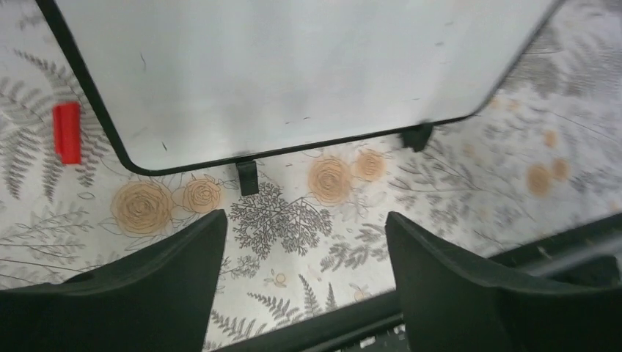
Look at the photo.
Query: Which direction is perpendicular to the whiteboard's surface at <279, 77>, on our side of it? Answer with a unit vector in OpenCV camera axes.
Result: [0.35, 0.78, -0.53]
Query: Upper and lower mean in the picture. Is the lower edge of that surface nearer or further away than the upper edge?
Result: Further away.
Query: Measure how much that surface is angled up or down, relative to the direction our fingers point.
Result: 6 deg down.
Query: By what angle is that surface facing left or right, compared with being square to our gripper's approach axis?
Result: 21 deg right.
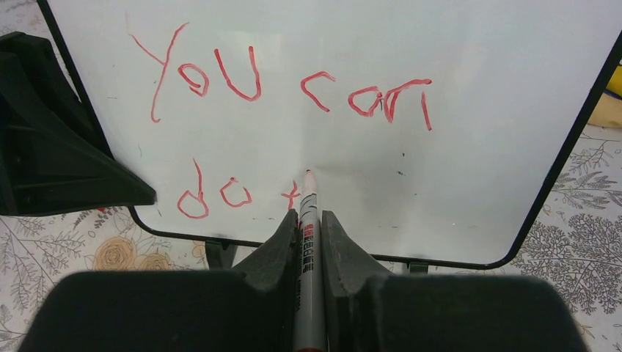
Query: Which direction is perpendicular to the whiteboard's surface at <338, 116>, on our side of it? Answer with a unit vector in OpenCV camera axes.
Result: [-0.16, 0.54, -0.83]
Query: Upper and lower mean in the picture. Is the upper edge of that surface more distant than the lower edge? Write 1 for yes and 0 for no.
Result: 0
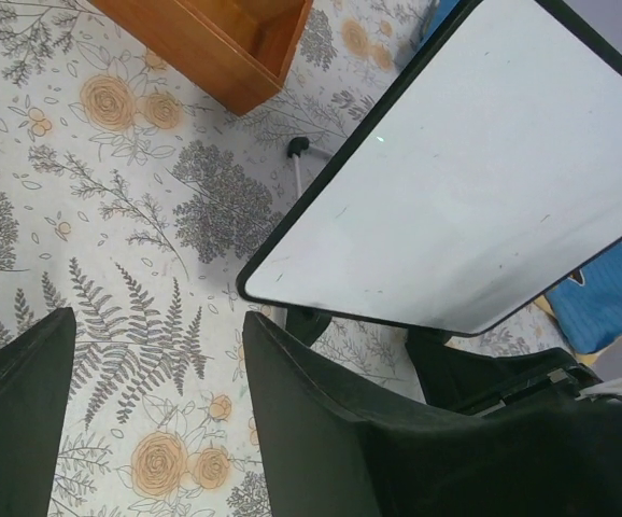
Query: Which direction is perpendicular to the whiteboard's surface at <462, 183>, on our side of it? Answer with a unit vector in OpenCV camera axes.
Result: [0.43, 0.69, -0.57]
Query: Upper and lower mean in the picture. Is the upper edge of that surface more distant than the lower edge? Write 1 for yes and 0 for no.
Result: 0
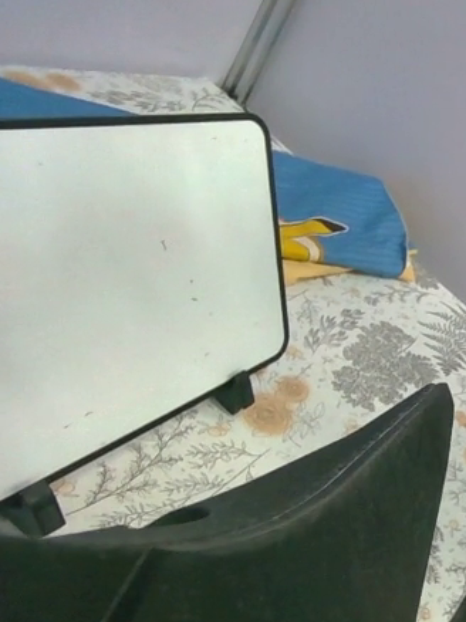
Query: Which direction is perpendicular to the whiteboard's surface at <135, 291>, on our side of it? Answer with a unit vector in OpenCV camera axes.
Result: [0.73, 0.17, -0.66]
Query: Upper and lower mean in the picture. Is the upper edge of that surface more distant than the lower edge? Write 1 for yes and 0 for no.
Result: 0
